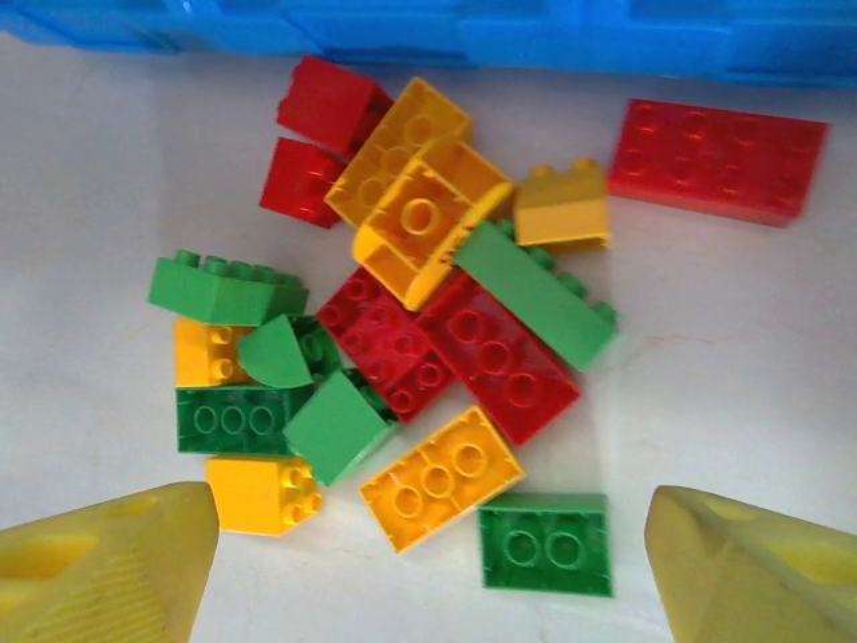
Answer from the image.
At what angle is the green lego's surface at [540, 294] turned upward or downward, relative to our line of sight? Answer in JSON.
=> {"direction": "up", "degrees": 4}
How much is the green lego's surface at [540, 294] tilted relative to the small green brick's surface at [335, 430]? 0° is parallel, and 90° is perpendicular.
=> 1°
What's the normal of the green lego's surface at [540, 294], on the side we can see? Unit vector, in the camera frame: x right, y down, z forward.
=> [-0.32, -0.02, -0.95]
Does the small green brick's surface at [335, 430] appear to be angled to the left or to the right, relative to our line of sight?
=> left
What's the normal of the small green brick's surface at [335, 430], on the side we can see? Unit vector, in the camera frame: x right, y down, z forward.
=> [-0.33, -0.01, -0.94]
